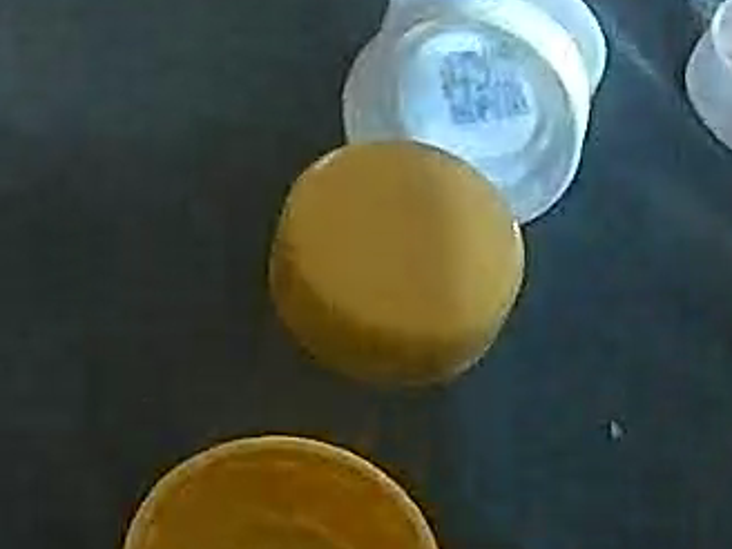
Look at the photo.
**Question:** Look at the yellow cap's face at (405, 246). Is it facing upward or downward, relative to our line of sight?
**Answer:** Up.

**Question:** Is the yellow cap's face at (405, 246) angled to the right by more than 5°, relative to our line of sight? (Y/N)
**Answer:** Y

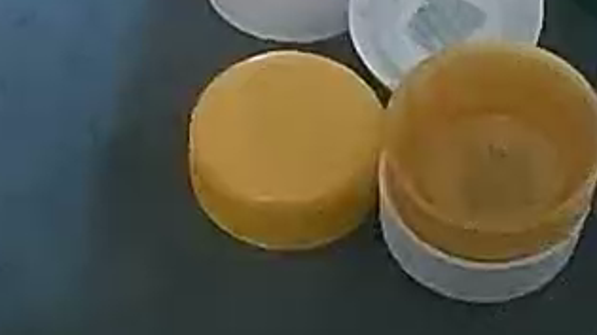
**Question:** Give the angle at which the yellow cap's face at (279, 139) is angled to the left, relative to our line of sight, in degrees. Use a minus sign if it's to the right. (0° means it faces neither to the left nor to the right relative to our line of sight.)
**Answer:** 3

